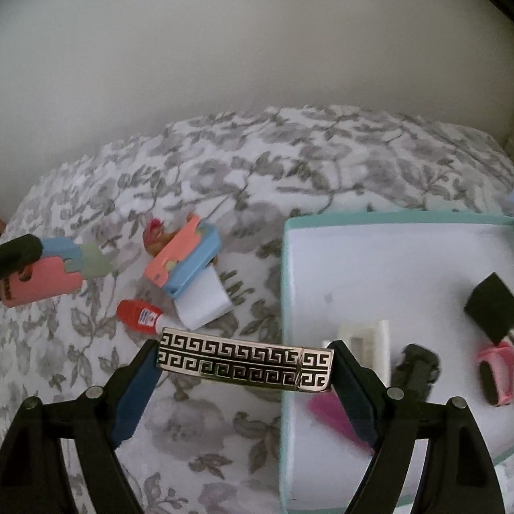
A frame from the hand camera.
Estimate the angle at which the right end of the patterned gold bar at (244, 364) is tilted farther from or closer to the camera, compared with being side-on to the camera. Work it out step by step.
Ends: right (331, 374); left (158, 347)
Axis, left to right (right, down, forward): (0.99, 0.12, -0.06)
Result: 3° closer

